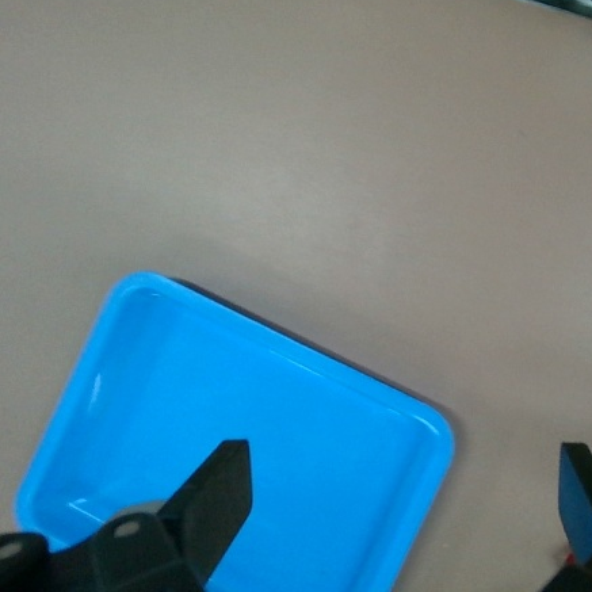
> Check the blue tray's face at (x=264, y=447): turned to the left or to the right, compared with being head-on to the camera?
Left
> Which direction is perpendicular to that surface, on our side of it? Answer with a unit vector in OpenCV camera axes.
(-0.31, 0.01, -0.95)
